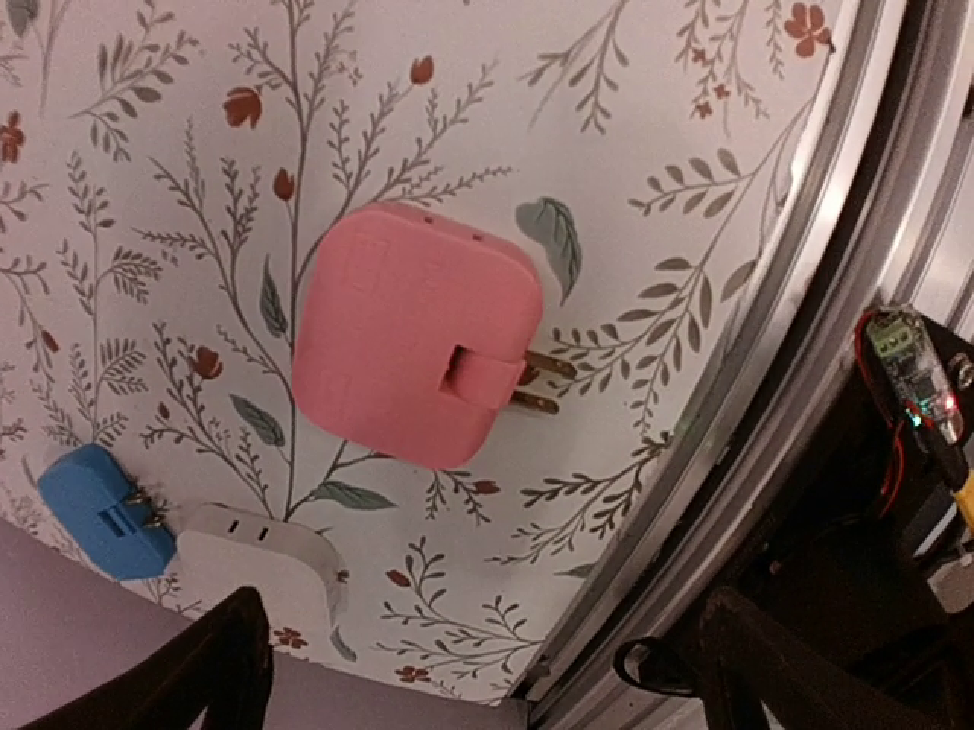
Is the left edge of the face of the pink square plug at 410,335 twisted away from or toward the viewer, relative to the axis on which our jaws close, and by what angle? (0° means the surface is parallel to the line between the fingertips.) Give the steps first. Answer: Normal (right, down, forward): x=-0.05, y=0.44, z=-0.90
Line between the fingertips: x=1.00, y=0.00, z=0.01
Result: Away by 3°
